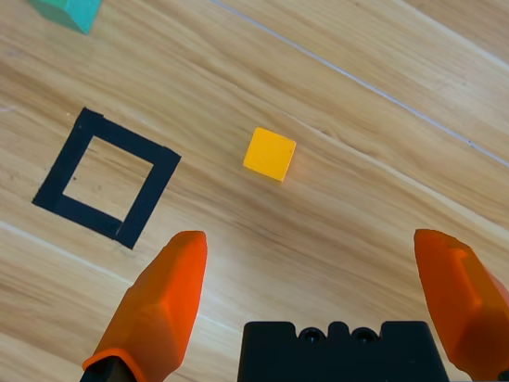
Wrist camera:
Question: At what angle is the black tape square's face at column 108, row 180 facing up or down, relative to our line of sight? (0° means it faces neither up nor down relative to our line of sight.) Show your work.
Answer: Normal (right, down, forward): x=0.01, y=-0.10, z=-1.00
Result: 7 degrees up

